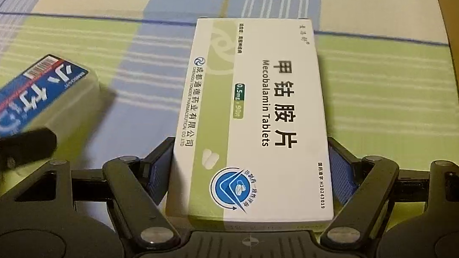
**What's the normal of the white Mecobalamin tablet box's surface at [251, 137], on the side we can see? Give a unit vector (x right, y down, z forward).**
(-0.06, -0.47, -0.88)

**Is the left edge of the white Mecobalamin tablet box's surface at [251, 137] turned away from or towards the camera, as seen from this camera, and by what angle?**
0°

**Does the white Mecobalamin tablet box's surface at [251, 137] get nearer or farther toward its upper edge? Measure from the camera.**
farther

